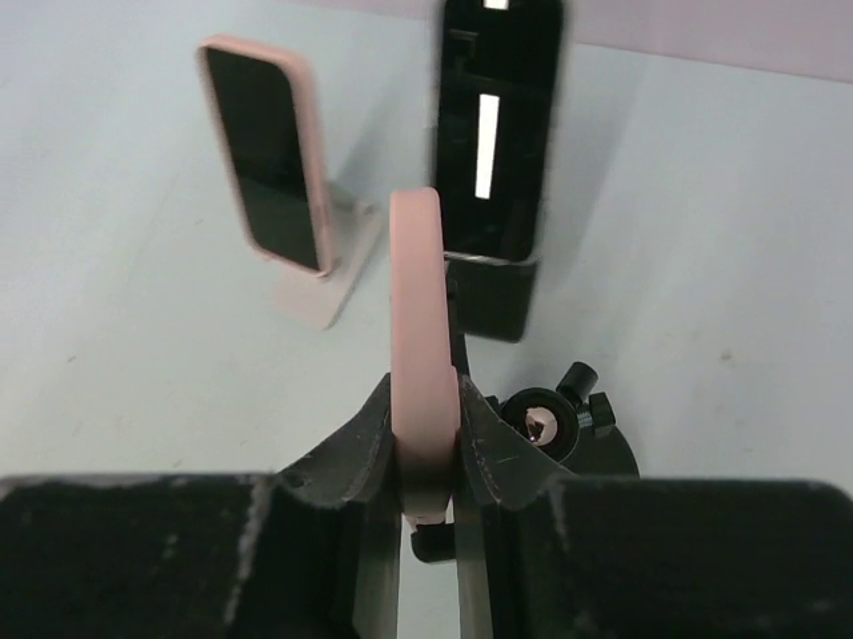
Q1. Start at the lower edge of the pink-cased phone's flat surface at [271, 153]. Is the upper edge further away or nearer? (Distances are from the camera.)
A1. nearer

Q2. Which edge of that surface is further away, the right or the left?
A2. the left edge

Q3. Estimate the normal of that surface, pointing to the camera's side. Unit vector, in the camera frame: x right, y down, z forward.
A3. (-0.48, 0.62, -0.62)

